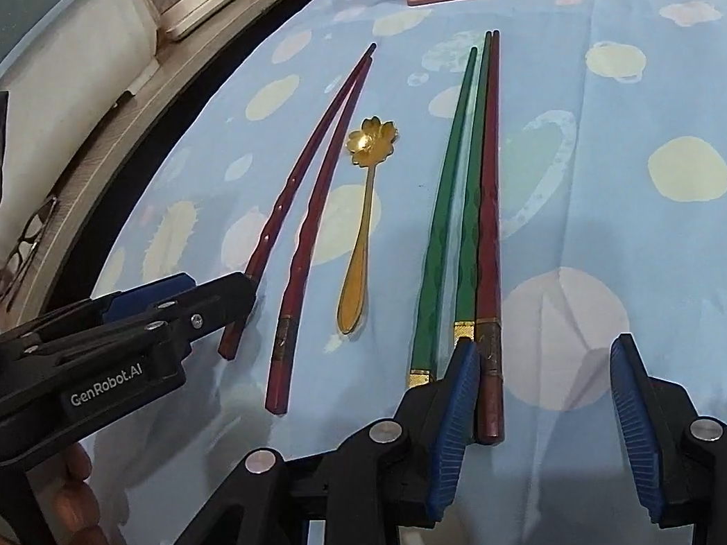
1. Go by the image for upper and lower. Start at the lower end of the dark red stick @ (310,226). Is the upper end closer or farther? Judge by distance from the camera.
Farther.
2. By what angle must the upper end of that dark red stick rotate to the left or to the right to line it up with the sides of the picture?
Turn it left by 15 degrees.
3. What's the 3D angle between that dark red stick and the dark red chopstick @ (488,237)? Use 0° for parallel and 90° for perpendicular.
2 degrees.
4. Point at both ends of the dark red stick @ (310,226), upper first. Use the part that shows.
(375,45) and (275,414)
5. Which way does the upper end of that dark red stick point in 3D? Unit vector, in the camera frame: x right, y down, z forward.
x=0.13, y=-0.85, z=0.52
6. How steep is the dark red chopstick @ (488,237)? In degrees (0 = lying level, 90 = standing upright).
1 degree.
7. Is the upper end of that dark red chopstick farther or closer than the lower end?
Farther.
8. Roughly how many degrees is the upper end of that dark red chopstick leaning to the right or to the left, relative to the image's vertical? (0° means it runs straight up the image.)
0 degrees.
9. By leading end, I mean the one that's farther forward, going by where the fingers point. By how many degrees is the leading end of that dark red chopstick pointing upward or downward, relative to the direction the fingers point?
Up by 39 degrees.
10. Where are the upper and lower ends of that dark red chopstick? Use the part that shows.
(494,30) and (491,444)
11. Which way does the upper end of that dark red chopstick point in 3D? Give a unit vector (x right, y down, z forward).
x=0.16, y=-0.84, z=0.51
